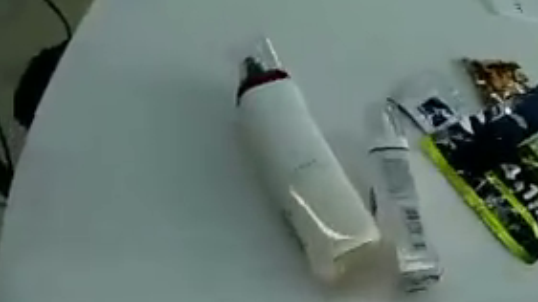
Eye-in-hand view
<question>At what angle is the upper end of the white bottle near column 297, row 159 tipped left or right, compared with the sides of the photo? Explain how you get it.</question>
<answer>Ends: upper column 247, row 48; lower column 357, row 266
Result: left by 27°</answer>
